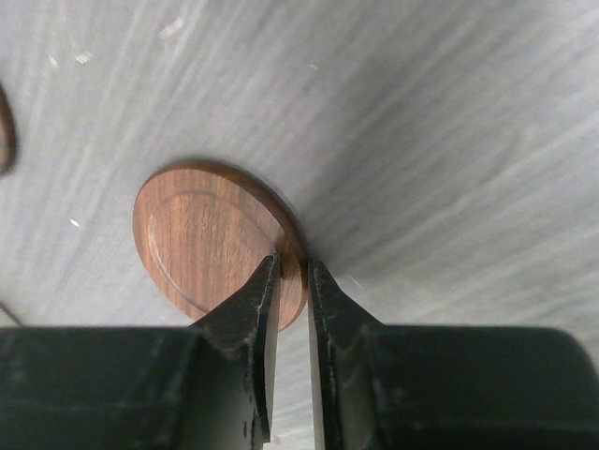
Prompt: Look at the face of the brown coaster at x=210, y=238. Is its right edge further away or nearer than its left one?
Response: Nearer

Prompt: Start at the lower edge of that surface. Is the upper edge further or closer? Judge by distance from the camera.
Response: Closer

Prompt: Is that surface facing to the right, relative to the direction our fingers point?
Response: No

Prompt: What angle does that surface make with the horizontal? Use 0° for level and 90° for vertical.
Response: 1 degree

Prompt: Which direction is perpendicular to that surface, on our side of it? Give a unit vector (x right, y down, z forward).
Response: x=-0.40, y=0.45, z=-0.80

